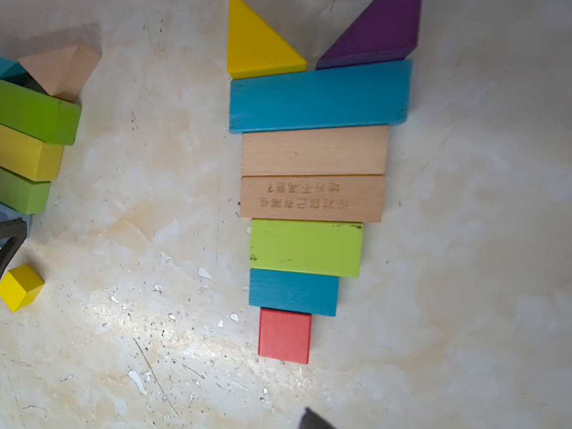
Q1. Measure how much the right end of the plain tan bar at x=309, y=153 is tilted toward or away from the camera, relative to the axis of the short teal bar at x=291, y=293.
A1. 0 degrees

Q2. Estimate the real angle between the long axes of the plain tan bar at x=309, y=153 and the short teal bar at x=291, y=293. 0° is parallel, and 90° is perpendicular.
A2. 0 degrees

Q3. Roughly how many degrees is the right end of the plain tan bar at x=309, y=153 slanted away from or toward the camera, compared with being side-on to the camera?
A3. away by 2 degrees

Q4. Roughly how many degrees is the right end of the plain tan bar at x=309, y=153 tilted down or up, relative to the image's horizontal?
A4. up by 3 degrees

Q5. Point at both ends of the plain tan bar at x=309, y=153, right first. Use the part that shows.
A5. x=388, y=149 and x=241, y=156

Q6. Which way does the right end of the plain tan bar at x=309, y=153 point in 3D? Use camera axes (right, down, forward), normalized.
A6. x=1.00, y=0.03, z=-0.01

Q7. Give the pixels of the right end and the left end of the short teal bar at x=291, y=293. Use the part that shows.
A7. x=338, y=297 and x=249, y=289

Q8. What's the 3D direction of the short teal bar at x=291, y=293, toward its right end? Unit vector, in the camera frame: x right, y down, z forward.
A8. x=1.00, y=0.03, z=0.00

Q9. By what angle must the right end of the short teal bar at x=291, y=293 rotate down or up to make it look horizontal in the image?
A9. turn it up by 6 degrees

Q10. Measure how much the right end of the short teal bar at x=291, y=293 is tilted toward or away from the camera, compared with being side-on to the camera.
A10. away by 1 degree

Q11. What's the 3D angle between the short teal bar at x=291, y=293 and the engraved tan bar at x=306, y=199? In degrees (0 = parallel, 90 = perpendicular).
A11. 3 degrees

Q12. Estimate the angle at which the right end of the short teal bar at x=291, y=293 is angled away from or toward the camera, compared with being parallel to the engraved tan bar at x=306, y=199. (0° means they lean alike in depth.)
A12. toward by 1 degree

